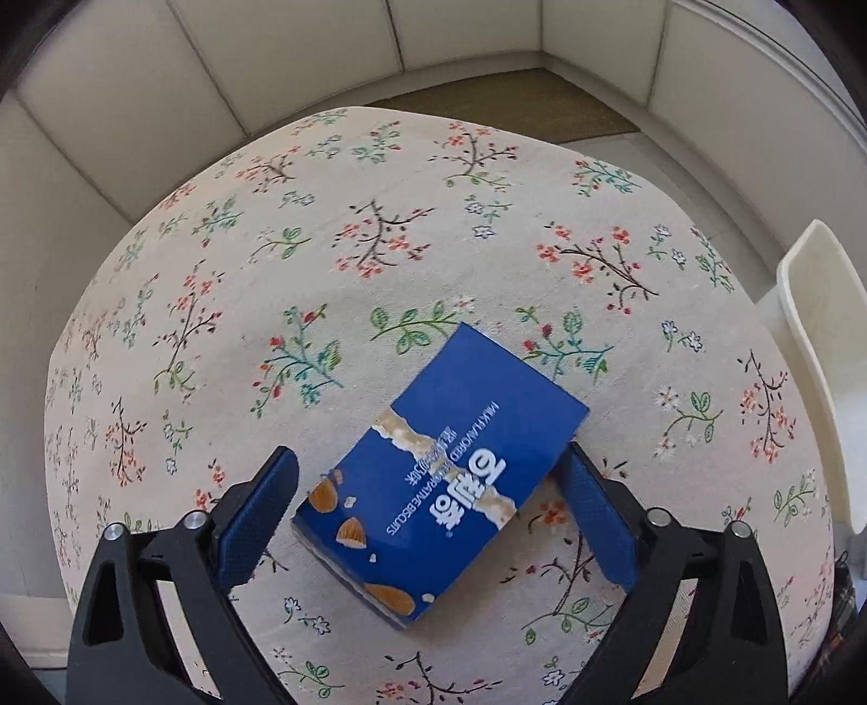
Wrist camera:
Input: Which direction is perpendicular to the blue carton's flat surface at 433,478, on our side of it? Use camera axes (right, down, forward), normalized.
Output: x=-0.14, y=-0.39, z=-0.91
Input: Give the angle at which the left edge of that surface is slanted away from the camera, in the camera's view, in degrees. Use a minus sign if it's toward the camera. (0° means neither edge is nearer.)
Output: 8
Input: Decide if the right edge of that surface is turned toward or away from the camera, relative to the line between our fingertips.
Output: toward the camera
